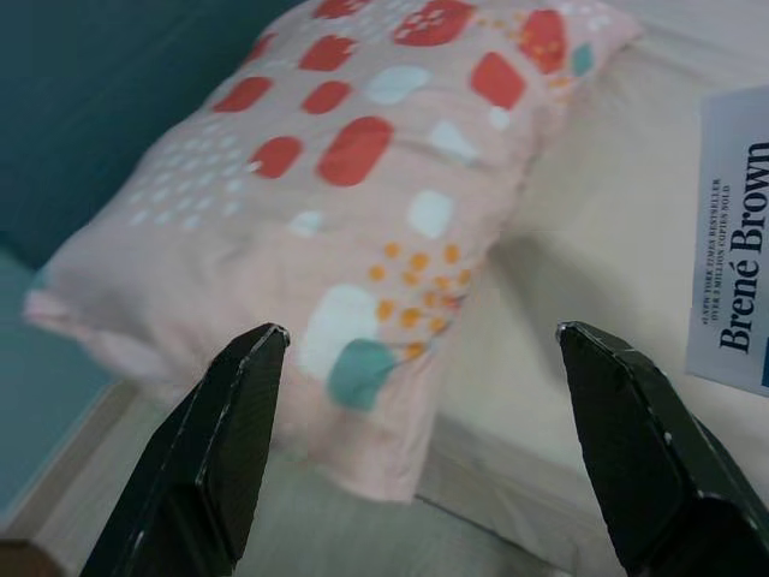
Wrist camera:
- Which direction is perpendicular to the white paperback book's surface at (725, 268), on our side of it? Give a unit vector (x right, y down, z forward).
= [-0.88, 0.22, -0.43]
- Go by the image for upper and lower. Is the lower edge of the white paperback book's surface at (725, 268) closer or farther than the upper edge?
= Farther
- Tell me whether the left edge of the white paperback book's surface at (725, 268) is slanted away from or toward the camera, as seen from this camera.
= Away
